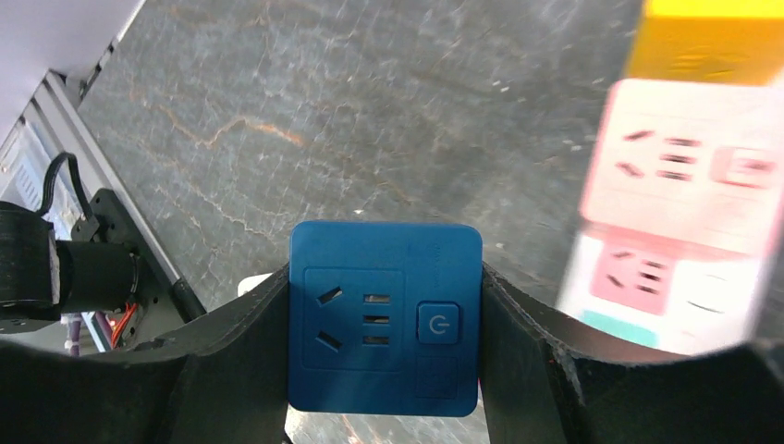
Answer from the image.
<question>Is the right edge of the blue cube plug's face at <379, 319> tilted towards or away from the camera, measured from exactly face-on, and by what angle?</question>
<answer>3° towards</answer>
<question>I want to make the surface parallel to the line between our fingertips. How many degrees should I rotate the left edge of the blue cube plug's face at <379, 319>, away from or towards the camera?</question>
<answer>Turn it 1° towards the camera</answer>
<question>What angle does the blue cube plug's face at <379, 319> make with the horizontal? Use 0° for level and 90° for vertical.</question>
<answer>24°</answer>
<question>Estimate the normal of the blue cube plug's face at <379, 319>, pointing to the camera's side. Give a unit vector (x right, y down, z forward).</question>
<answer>x=-0.02, y=0.03, z=-1.00</answer>
